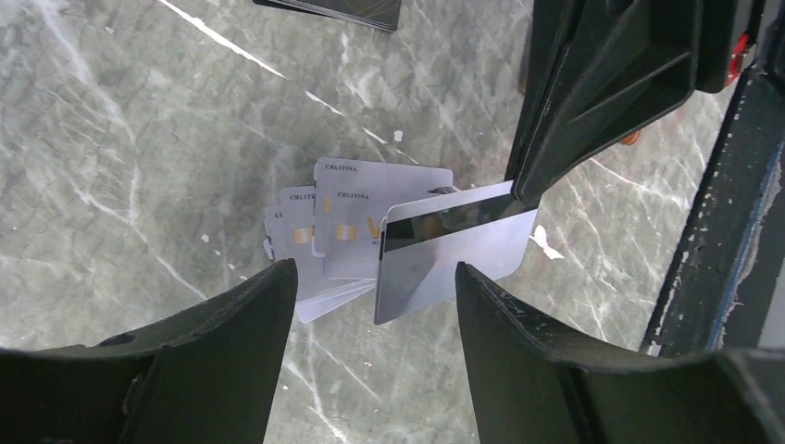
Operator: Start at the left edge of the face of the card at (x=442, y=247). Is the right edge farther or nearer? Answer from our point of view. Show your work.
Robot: Normal (right, down, forward): x=0.51, y=0.47, z=-0.72
Result: farther
